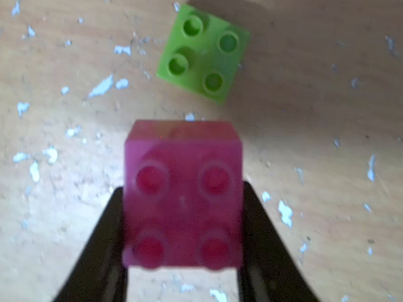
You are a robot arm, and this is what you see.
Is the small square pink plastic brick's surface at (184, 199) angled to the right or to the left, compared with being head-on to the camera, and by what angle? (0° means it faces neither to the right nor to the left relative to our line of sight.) 3° to the right
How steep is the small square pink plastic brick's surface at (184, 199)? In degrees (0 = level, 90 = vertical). 3°
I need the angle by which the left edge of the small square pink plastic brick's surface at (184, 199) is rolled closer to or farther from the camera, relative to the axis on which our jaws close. 1° closer to the camera
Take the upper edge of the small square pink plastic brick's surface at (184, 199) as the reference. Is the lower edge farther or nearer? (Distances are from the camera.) Farther
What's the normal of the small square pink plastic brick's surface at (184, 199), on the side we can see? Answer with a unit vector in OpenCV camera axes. x=0.11, y=0.31, z=-0.94
